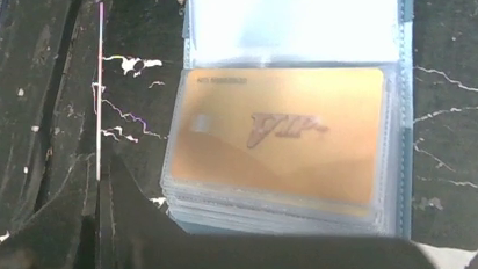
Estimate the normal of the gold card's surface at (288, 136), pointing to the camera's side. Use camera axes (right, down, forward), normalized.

x=-0.35, y=-0.22, z=-0.91

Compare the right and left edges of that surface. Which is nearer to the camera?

right

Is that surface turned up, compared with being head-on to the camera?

yes

